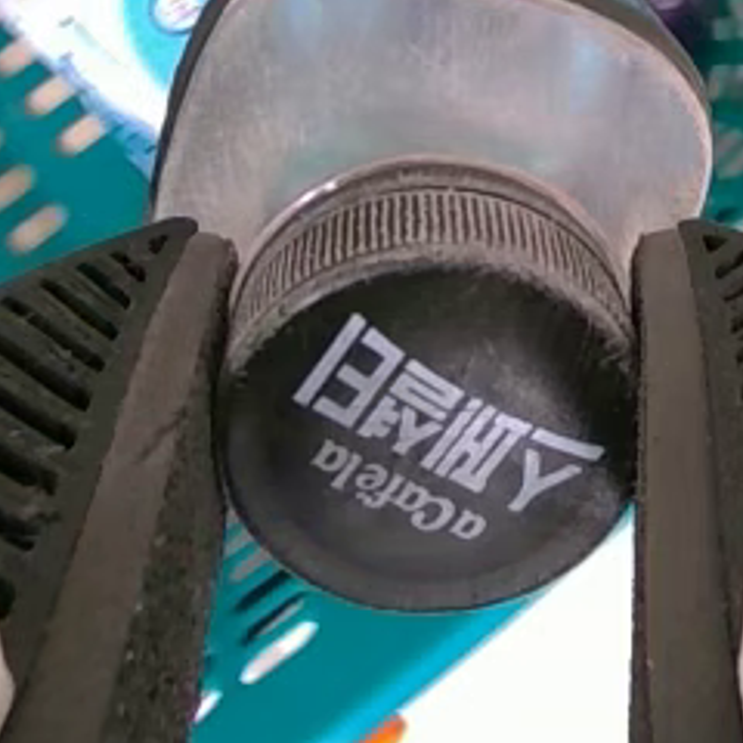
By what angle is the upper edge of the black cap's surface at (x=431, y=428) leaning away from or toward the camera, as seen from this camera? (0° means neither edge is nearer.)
31° toward.
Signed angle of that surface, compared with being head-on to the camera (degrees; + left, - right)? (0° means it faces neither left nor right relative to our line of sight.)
-3
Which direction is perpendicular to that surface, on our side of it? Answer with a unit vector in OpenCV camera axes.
x=-0.01, y=0.48, z=-0.88
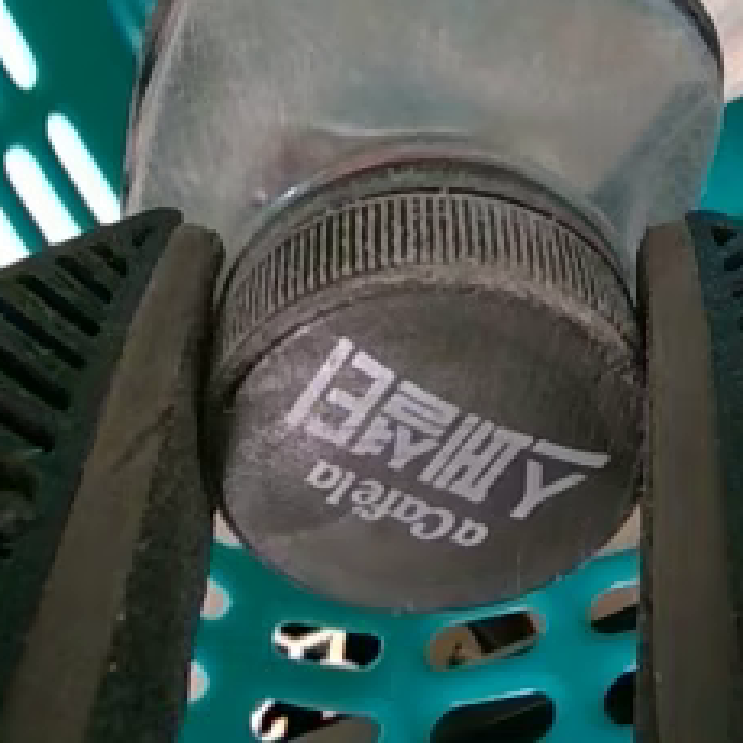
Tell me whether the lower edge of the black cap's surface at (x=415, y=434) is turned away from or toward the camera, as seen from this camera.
Away.
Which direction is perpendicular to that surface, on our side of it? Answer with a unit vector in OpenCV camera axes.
x=-0.01, y=0.57, z=-0.82
